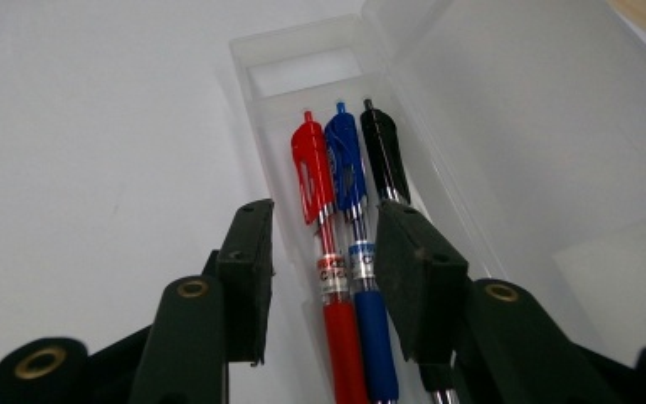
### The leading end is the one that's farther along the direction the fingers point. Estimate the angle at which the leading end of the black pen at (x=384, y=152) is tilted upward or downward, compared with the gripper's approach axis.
49 deg up

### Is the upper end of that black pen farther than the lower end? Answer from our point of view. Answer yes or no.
Yes

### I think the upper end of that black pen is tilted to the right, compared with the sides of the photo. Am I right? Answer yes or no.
No

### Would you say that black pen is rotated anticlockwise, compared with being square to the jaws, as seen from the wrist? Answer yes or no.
Yes

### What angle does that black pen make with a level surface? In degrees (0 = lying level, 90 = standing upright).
1 deg

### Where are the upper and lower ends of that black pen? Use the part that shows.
(x=370, y=98) and (x=396, y=205)

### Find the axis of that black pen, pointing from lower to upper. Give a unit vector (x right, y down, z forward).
[-0.14, -0.92, 0.38]

